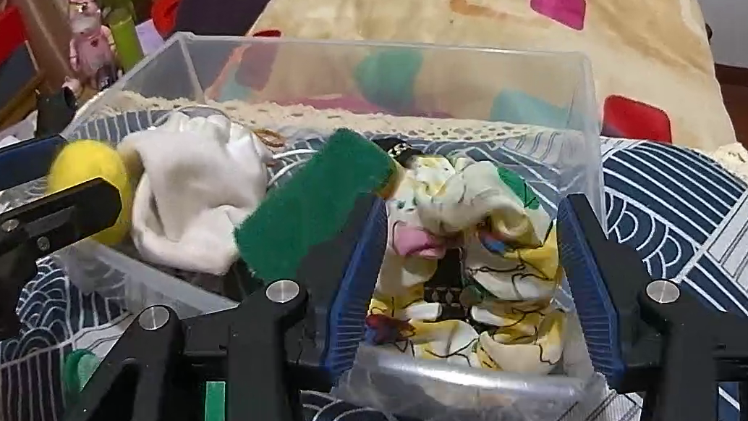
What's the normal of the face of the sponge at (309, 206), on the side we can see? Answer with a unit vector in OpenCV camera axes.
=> x=-0.35, y=-0.39, z=-0.85
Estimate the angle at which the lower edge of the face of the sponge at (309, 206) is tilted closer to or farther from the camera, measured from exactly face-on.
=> closer to the camera by 27°
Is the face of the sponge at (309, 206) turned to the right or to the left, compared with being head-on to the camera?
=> to the left
